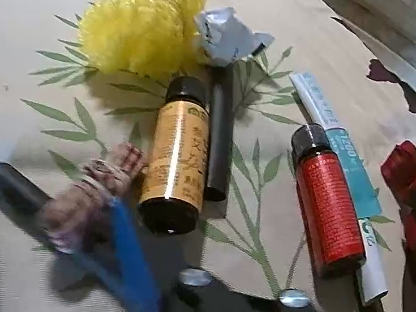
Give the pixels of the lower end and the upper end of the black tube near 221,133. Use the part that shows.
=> 215,201 and 222,64
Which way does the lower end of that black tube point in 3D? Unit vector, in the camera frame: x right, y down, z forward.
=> (-0.07, 0.77, -0.63)
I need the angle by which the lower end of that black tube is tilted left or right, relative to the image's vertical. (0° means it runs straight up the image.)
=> Left by 3°.
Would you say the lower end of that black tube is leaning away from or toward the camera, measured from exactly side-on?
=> Toward the camera.
